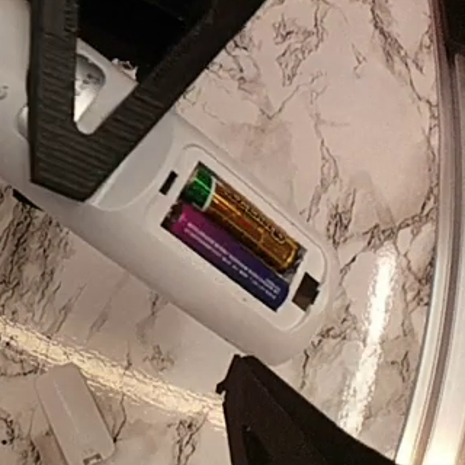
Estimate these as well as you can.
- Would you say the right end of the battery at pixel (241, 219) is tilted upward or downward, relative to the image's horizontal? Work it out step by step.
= Ends: right (293, 263); left (188, 176)
Result: Downward.
